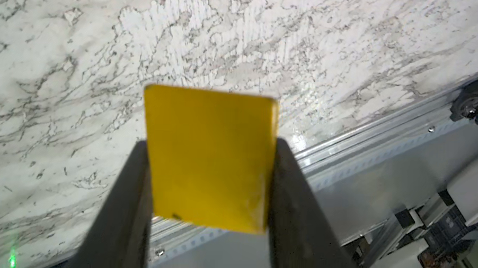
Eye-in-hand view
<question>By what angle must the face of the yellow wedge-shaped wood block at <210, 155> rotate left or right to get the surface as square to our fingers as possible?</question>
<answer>turn it right by 9°</answer>
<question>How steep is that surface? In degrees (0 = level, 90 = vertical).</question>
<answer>38°</answer>
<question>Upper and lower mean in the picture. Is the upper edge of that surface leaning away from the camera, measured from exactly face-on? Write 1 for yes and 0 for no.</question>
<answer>0</answer>
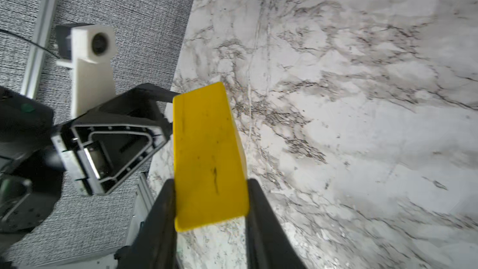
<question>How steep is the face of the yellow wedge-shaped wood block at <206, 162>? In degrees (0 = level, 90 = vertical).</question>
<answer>44°</answer>
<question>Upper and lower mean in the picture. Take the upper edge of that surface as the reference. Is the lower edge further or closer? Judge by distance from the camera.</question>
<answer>closer</answer>
